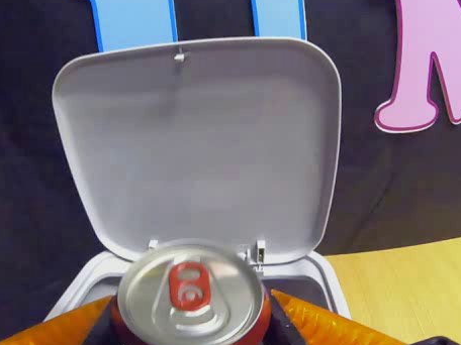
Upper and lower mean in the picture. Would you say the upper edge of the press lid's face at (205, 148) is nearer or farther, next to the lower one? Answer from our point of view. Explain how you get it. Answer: Normal (right, down, forward): (-0.02, 0.52, -0.86)
Result: Nearer.
